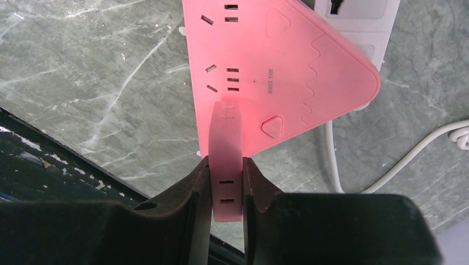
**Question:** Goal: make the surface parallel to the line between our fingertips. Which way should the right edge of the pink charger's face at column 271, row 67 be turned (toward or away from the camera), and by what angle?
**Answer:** Turn it 9 degrees away from the camera.

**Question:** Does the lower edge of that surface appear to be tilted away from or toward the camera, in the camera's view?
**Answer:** Away.

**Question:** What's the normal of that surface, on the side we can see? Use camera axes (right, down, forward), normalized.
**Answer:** (-0.18, 0.48, -0.86)

